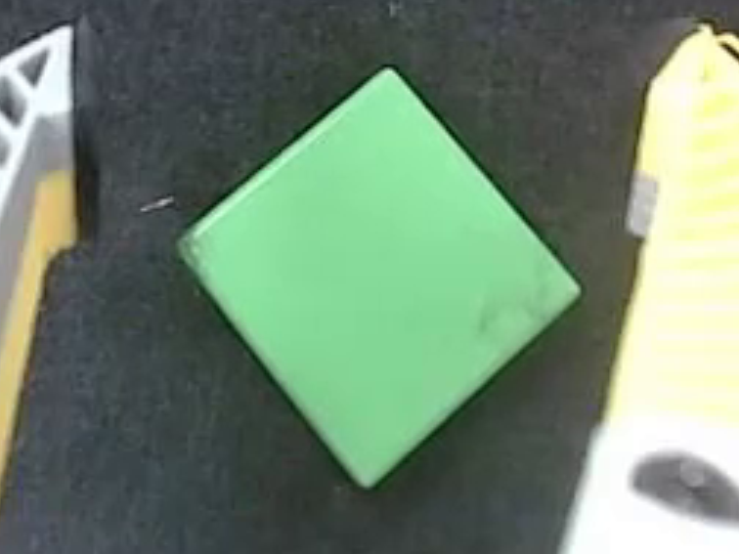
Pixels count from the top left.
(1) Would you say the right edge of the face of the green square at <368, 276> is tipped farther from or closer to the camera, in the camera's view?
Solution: Farther.
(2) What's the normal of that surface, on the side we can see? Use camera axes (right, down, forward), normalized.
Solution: x=0.16, y=-0.04, z=-0.99
